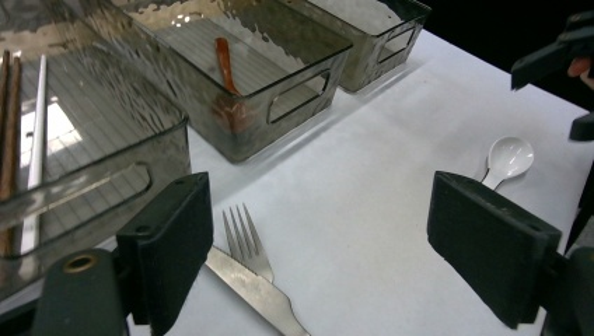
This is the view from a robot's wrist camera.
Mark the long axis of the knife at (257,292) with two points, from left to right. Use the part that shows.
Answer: (207,252) and (309,334)
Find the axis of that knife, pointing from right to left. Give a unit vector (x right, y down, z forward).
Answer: (-0.81, -0.56, 0.18)
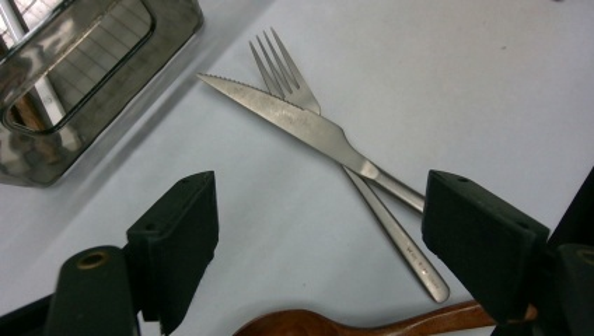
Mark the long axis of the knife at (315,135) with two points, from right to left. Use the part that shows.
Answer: (427,204) and (201,65)
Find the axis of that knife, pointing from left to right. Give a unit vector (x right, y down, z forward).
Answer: (0.85, 0.53, -0.02)
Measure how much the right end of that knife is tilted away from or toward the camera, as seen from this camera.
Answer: 1° toward the camera
